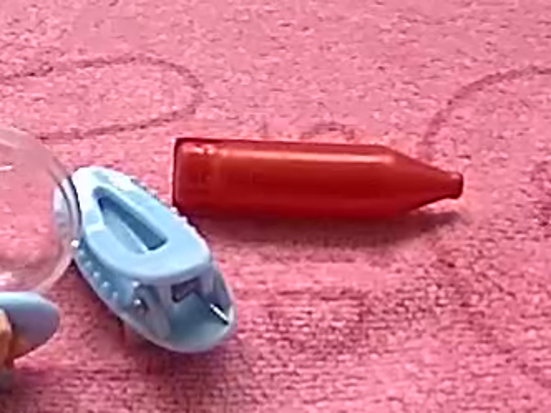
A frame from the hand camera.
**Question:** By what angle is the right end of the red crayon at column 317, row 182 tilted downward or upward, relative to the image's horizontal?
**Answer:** 2 degrees down

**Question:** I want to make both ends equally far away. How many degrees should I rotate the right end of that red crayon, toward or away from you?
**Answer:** turn it 4 degrees toward me

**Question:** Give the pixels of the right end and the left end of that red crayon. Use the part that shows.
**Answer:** column 462, row 188 and column 171, row 175

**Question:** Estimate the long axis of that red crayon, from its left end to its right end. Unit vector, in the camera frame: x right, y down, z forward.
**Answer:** [1.00, 0.04, 0.04]

